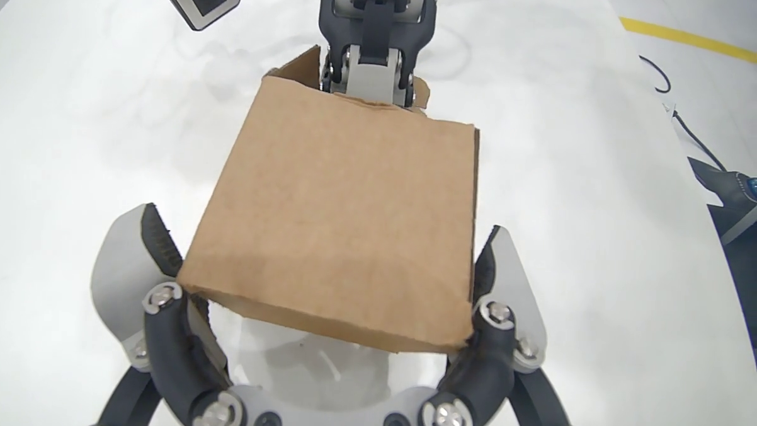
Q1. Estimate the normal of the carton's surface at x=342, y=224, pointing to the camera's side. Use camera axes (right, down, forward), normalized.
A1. x=0.20, y=-0.43, z=-0.88

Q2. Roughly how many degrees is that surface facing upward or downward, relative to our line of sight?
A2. 24 degrees upward

